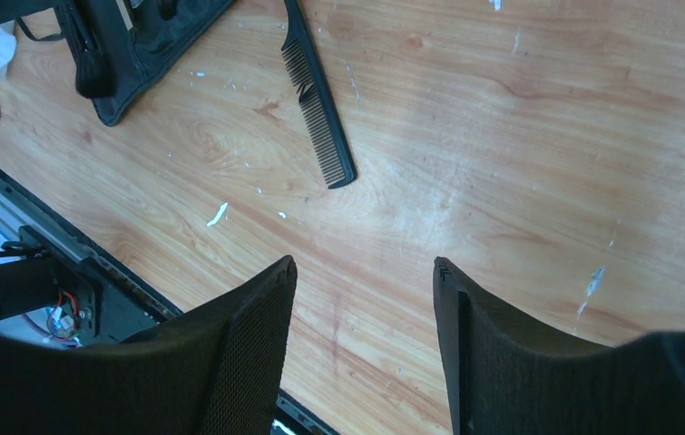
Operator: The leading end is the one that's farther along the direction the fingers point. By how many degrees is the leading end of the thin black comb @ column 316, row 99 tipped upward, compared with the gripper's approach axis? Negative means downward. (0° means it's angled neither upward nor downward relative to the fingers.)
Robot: 42
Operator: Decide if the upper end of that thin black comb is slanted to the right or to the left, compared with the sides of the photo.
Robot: left
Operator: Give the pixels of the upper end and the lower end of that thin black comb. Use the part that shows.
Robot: column 284, row 0 and column 343, row 186
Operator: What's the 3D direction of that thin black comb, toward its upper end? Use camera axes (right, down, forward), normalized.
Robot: [-0.31, -0.95, -0.01]
